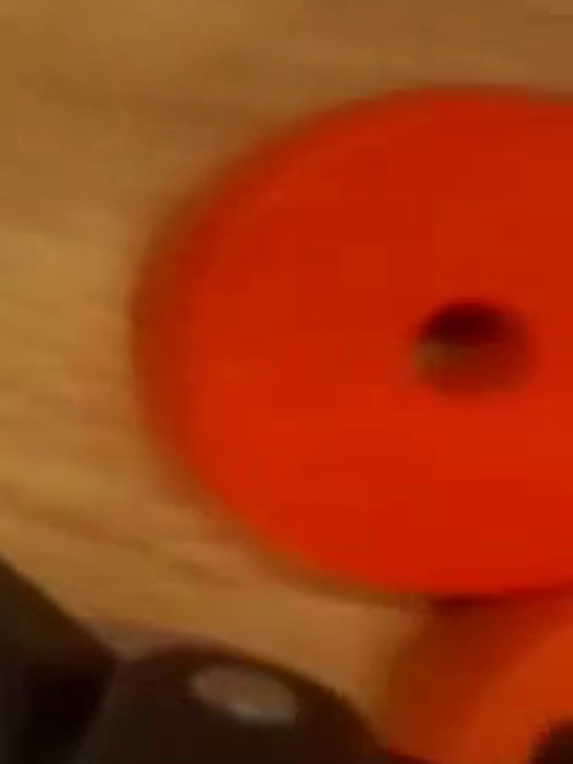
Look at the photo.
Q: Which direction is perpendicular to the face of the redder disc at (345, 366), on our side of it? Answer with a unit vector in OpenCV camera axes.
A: (0.29, 0.21, -0.93)
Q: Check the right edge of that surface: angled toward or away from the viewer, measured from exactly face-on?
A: Away from the viewer
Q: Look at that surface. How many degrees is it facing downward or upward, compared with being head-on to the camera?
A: Downward by 13°
